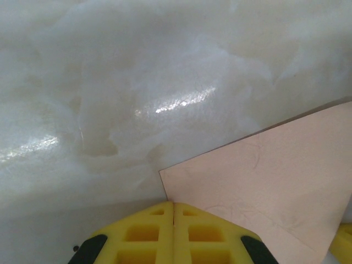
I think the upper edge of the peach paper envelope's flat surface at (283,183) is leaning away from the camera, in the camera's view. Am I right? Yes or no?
no
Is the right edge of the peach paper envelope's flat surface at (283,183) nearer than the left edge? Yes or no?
no
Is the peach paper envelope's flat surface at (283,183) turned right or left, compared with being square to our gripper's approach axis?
right
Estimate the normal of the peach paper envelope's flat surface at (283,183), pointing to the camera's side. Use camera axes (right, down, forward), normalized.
x=0.31, y=0.11, z=-0.94
